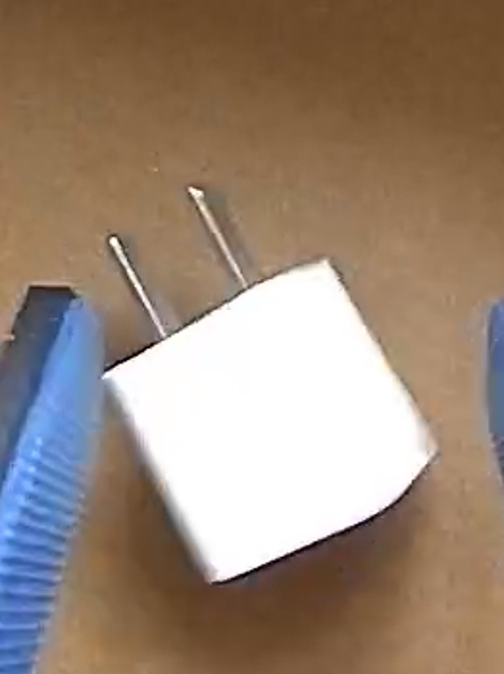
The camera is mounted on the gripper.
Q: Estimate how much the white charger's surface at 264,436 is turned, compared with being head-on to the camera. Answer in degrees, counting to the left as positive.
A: 5
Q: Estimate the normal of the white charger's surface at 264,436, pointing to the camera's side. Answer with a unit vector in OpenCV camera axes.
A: [-0.10, -0.03, -0.99]
